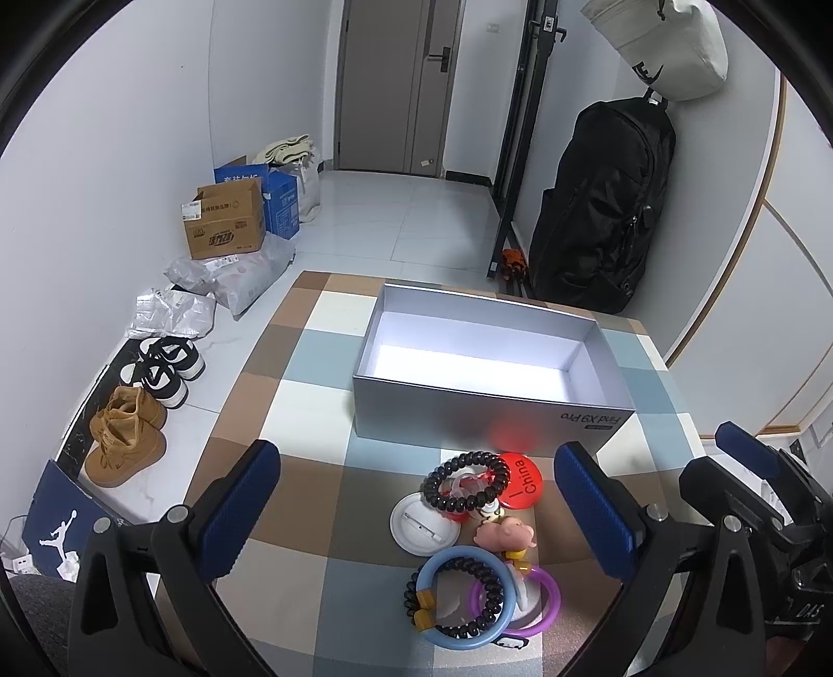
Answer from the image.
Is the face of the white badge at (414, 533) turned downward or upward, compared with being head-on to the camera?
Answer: Up.
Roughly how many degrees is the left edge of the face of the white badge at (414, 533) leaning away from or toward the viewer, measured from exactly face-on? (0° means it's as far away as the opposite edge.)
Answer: 5° toward.
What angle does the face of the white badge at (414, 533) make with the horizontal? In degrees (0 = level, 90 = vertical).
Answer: 1°.
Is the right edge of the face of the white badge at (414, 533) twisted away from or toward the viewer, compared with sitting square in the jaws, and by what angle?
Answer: 4° away.
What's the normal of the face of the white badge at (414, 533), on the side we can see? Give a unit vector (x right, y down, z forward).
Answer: x=0.09, y=-0.73, z=-0.68
